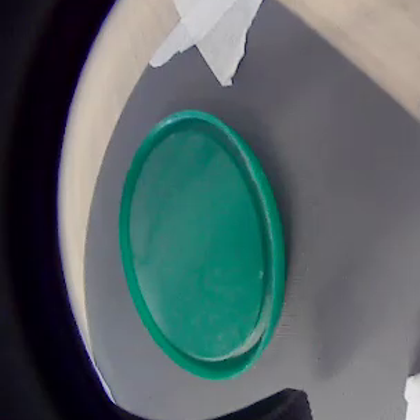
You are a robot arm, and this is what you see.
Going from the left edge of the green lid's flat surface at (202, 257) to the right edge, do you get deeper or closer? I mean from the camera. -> Closer.
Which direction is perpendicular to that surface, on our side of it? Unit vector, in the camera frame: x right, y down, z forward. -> [-0.59, -0.05, -0.81]
